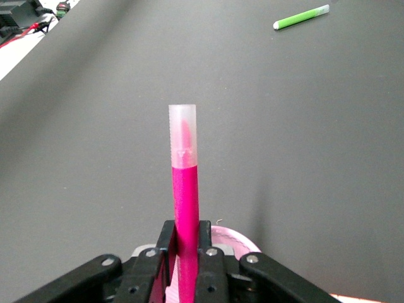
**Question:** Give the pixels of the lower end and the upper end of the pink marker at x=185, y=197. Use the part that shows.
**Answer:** x=190, y=302 and x=182, y=104

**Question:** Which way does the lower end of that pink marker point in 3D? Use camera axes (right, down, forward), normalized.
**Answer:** (0.03, 1.00, 0.09)

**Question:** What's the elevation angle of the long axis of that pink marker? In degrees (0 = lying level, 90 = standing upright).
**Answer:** 43°

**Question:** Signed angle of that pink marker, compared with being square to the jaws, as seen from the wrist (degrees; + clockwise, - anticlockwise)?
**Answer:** -1

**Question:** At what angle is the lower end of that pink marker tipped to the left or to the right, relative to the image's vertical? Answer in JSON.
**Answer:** {"direction": "right", "degrees": 2}

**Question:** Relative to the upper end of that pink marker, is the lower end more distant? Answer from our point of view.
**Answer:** yep

